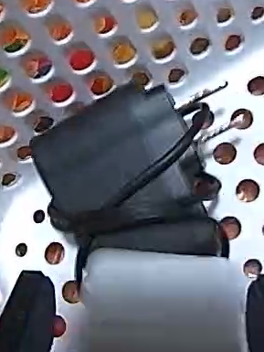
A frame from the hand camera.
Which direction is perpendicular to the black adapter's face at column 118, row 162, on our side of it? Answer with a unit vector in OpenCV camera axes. [-0.26, -0.21, -0.94]
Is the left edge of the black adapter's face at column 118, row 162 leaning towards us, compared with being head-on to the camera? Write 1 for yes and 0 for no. 0
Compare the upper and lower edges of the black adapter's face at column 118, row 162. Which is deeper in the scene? Upper
